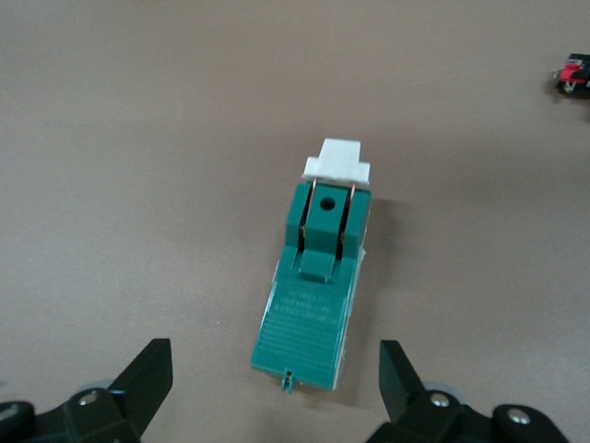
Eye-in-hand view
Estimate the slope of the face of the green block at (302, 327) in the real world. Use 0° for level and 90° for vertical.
1°
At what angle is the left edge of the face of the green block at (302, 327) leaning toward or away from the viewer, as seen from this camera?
6° away
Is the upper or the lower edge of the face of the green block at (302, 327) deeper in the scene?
upper
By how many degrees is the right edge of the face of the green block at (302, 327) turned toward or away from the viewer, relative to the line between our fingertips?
6° toward
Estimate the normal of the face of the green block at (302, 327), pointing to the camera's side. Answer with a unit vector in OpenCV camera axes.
[-0.12, -0.45, -0.88]
